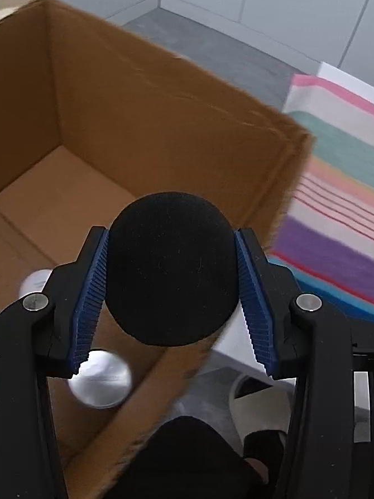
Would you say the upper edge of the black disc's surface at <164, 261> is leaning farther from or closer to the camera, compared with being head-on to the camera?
Farther

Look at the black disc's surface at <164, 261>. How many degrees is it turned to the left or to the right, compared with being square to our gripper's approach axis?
4 degrees right

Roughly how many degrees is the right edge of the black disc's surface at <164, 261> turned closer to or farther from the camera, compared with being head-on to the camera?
3 degrees farther

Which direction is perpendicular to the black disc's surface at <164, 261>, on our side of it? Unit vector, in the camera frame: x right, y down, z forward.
x=0.11, y=-0.18, z=-0.98

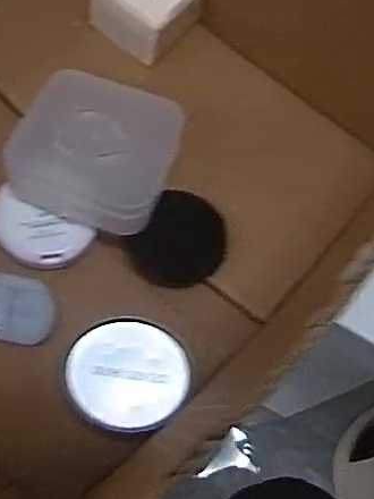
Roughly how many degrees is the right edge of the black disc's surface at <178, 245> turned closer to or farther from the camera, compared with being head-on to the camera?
4 degrees farther

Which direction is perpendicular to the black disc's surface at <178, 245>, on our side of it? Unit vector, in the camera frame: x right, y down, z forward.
x=0.08, y=-0.13, z=-0.99

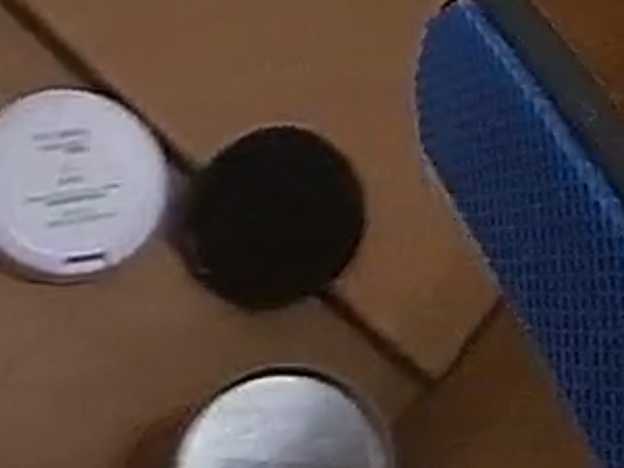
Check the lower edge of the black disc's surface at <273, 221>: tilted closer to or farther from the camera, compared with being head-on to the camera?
Closer

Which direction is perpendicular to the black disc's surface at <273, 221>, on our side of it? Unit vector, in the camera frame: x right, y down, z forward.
x=0.34, y=-0.13, z=-0.93

